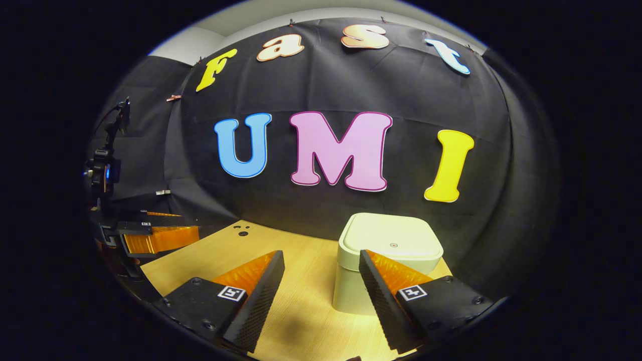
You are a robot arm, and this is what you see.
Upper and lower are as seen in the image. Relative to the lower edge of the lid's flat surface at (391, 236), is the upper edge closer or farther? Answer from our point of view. Farther
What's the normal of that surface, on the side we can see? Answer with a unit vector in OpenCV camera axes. (0.04, -0.99, -0.17)
